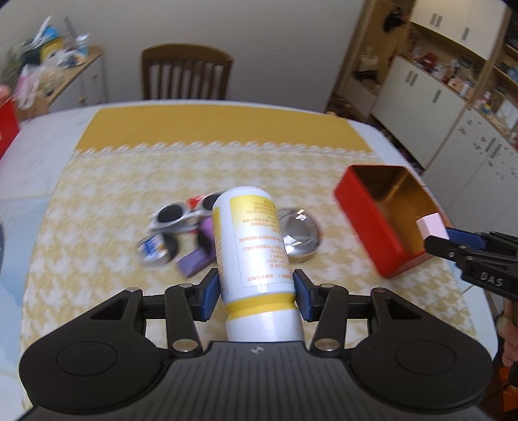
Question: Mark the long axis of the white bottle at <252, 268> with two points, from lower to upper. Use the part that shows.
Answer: <264, 349> and <241, 186>

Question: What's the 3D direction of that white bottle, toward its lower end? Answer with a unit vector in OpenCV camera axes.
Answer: [0.15, 0.86, -0.48]

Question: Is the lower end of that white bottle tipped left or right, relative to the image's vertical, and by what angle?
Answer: 8° right.

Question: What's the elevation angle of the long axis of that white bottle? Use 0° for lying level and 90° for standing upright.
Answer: 9°.

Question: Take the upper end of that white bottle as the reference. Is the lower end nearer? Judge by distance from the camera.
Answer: Yes.

